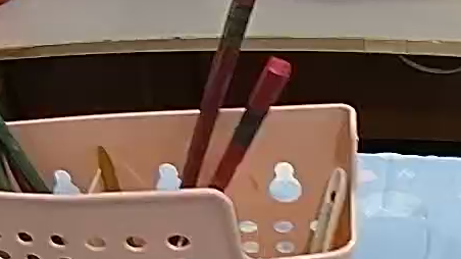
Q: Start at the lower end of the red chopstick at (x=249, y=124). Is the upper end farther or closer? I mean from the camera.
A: Closer.
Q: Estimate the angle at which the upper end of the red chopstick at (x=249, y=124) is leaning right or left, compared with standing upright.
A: 24° right.
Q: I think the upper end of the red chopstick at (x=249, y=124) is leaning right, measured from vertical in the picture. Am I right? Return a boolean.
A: True
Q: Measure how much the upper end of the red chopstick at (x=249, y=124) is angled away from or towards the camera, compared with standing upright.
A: 19° towards the camera.
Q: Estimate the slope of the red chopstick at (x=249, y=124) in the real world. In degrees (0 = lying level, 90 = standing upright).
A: 61°.
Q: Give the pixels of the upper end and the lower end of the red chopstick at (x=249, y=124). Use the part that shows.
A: (x=283, y=59) and (x=216, y=189)
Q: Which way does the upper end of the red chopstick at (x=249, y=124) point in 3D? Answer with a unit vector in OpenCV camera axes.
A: [0.28, -0.59, -0.75]
